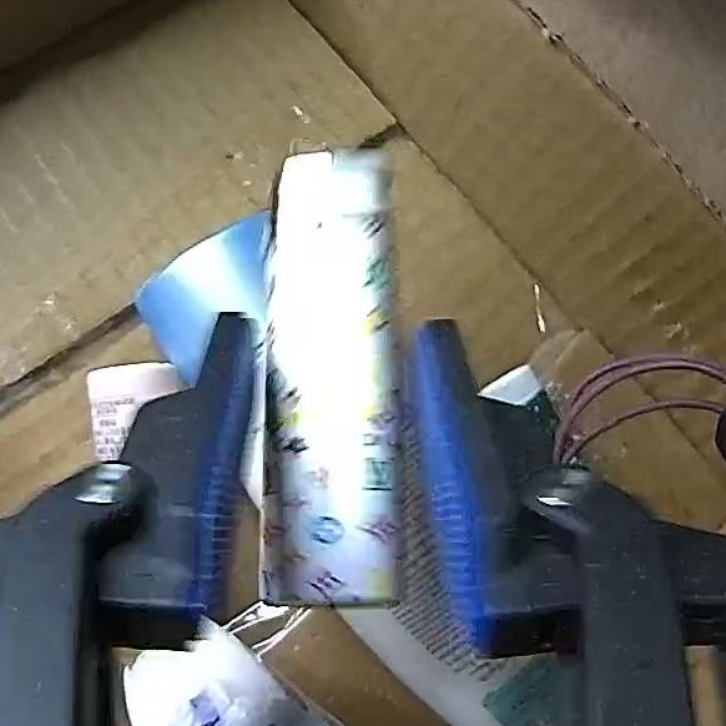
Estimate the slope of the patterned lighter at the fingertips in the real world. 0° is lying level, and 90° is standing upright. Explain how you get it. Ends: lower [336, 607]; upper [331, 150]
Axis, upper to lower (right, down, forward): x=0.02, y=0.99, z=-0.17
Up: x=0.27, y=-0.22, z=-0.94
Result: 3°
